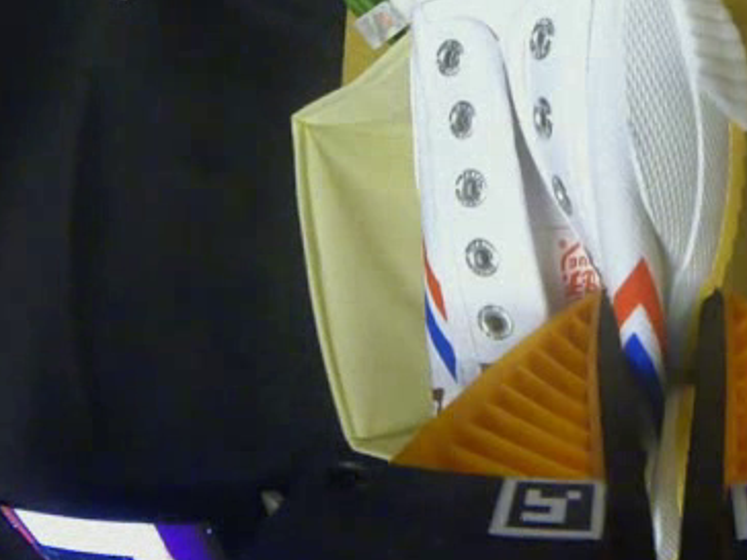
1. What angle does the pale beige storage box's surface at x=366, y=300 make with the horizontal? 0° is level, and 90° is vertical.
88°
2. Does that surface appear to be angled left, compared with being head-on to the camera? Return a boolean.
False
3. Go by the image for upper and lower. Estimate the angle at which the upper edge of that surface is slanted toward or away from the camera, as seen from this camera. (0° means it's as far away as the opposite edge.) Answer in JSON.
{"direction": "away", "degrees": 5}
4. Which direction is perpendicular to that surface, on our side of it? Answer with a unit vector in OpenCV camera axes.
x=0.43, y=-0.11, z=-0.90
